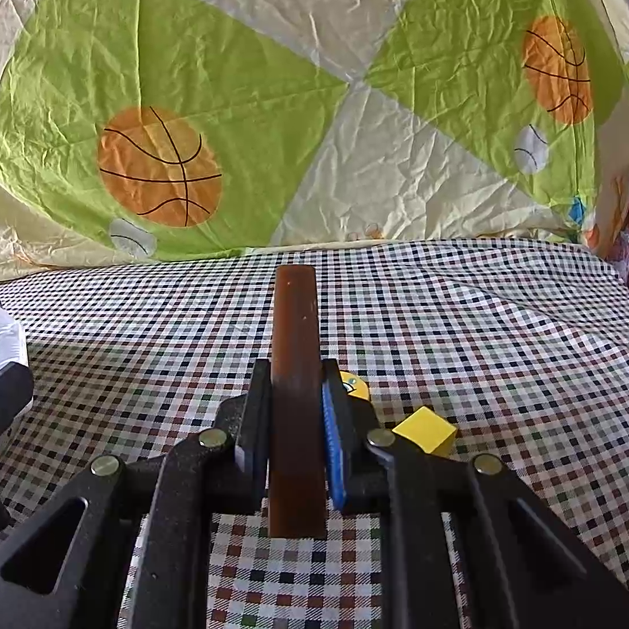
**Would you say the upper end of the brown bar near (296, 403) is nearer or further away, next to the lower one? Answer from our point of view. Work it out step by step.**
Ends: upper (294, 265); lower (298, 538)
Axis, lower to upper (right, down, forward): [-0.05, -0.77, 0.64]
Result: Further away

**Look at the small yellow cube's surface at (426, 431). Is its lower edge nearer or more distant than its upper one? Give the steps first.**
Normal (right, down, forward): [-0.03, -0.86, -0.51]
Result: Nearer

